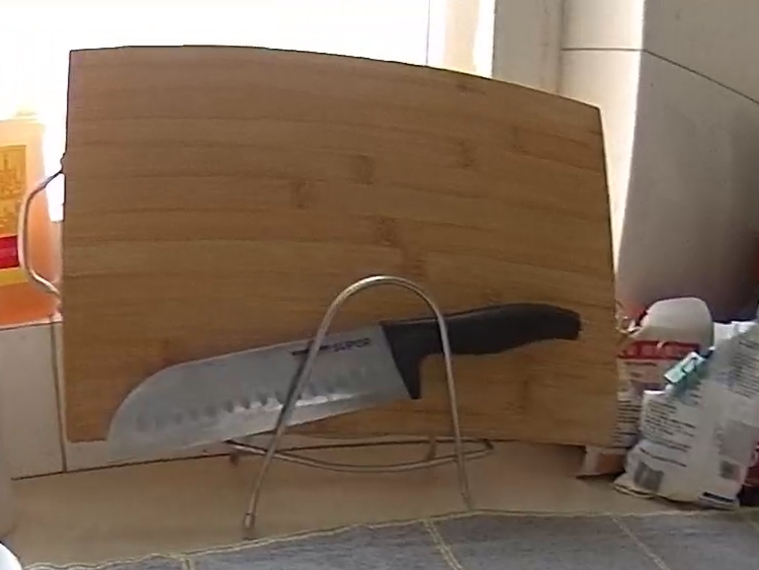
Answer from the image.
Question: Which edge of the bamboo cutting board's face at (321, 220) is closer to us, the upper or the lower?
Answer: Lower.

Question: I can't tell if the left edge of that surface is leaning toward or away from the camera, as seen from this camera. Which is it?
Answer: Toward.

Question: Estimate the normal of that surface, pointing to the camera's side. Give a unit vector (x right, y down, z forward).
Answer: [0.32, -0.18, -0.93]

